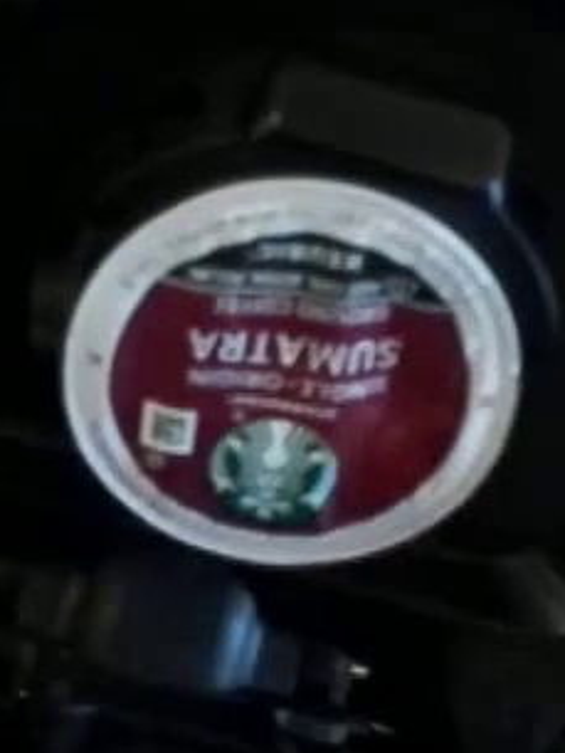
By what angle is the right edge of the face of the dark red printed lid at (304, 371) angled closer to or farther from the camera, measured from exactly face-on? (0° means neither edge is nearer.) farther by 1 degree
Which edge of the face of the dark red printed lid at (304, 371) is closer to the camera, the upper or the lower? upper
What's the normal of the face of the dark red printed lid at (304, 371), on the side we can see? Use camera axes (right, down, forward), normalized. (0.01, 0.60, -0.80)
